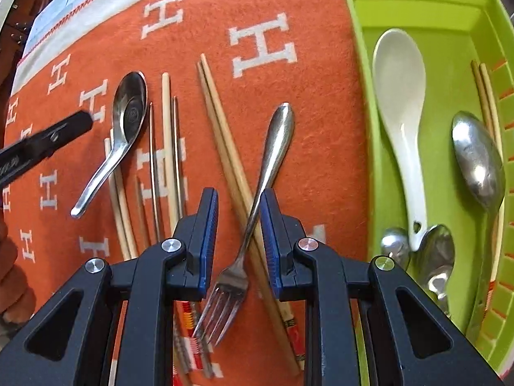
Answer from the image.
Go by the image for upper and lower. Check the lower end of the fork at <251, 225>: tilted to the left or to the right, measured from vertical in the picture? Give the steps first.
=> Ends: lower <208, 343>; upper <287, 102>
Result: left
